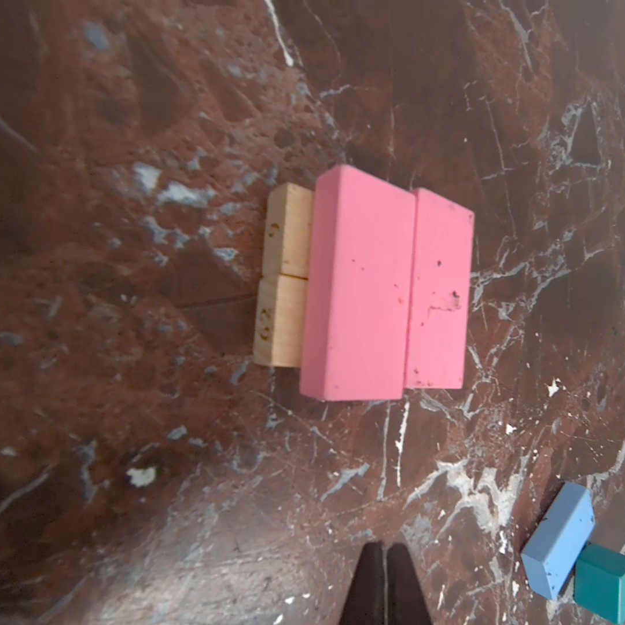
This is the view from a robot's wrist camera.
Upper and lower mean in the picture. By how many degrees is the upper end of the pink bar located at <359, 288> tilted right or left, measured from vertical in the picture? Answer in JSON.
{"direction": "right", "degrees": 5}
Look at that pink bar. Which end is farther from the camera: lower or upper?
Upper
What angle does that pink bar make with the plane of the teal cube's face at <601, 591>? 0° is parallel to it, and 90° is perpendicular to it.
8°
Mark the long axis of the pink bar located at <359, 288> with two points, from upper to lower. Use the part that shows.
<370, 168> and <349, 401>
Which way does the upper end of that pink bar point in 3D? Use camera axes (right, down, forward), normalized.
[0.10, -0.99, 0.09]
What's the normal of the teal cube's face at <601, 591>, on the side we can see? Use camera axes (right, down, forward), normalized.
[-0.85, 0.01, -0.52]
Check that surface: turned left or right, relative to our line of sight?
Left
